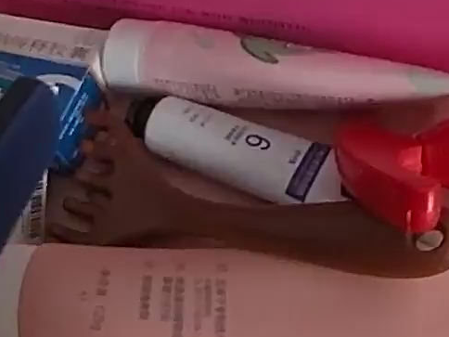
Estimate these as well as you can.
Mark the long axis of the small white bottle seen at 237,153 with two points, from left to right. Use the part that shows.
129,108 and 347,192
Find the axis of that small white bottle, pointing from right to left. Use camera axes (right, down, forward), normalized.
[-0.90, -0.36, 0.26]
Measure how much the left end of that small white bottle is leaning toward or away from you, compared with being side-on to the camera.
15 degrees away.
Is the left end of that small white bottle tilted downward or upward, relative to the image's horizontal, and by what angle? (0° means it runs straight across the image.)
21 degrees up.
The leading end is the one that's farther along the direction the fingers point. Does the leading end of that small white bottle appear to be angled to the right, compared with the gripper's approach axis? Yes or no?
No.
